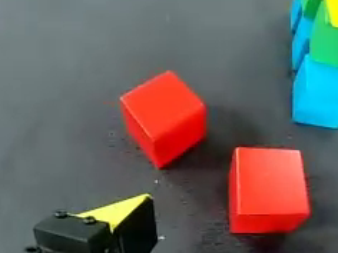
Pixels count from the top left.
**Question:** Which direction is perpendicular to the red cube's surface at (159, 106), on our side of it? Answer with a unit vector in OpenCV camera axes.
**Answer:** x=-0.07, y=-0.51, z=-0.86

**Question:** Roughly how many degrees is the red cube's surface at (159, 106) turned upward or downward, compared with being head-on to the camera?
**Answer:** up by 35°

